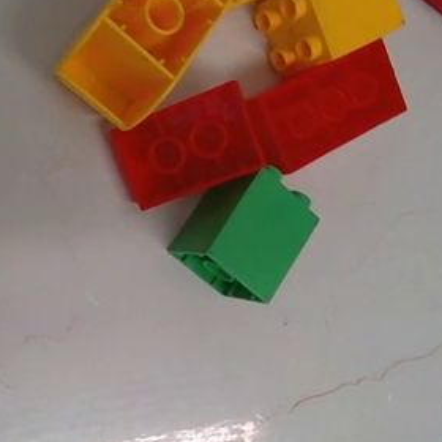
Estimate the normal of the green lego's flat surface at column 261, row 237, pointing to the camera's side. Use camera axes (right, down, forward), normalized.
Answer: [0.51, -0.02, -0.86]
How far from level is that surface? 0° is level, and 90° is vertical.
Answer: 1 degree.
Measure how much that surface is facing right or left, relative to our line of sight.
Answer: Right by 34 degrees.
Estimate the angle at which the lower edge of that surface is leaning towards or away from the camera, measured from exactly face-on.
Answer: 0 degrees.
